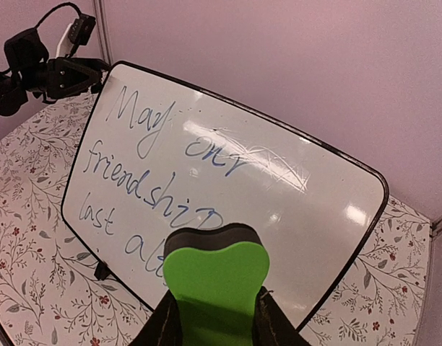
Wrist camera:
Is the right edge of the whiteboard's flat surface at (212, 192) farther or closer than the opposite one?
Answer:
closer
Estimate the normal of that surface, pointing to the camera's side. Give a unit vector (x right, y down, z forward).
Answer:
[-0.36, -0.03, -0.93]
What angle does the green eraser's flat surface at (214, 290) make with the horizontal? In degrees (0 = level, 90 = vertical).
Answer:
47 deg
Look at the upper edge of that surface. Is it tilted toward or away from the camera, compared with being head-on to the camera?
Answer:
toward
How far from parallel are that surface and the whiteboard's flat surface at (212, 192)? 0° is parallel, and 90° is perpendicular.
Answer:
28 deg
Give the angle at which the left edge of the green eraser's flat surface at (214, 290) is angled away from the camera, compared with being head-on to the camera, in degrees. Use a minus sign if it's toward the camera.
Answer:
-4
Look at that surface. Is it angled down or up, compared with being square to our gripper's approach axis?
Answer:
up
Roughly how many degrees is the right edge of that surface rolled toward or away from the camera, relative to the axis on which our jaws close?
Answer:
4 deg away
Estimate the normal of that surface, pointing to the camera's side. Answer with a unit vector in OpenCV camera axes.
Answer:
[0.09, 0.13, -0.99]
